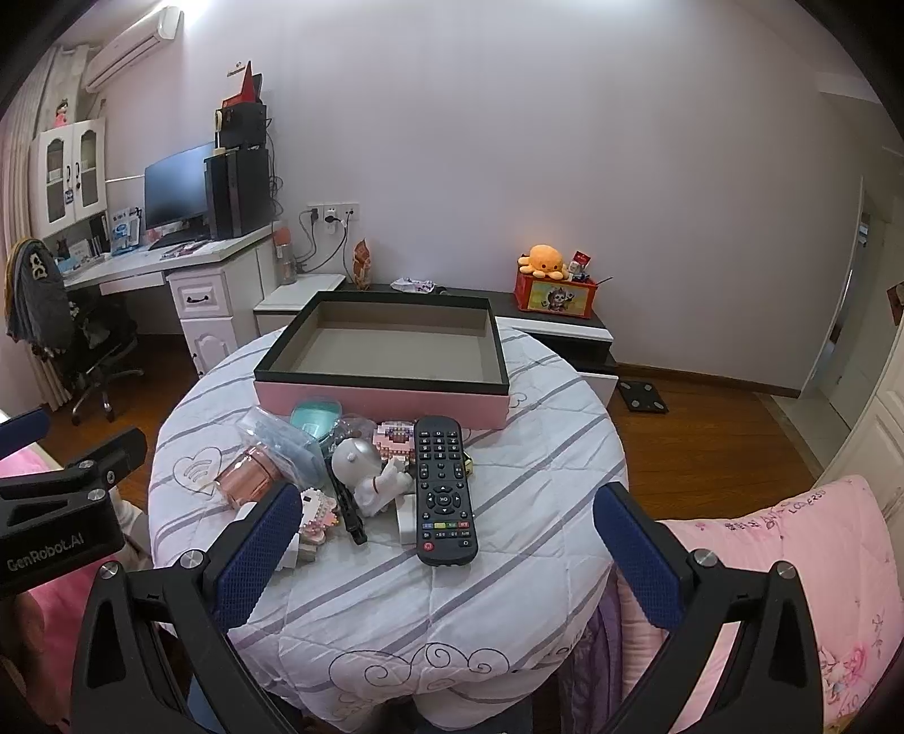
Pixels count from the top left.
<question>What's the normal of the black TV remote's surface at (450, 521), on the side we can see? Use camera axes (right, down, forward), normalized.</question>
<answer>[0.06, -0.81, -0.58]</answer>
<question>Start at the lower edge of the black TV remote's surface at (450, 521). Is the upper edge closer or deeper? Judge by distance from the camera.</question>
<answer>Deeper.</answer>
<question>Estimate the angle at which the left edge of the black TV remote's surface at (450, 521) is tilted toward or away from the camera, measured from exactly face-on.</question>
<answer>Toward by 4 degrees.</answer>
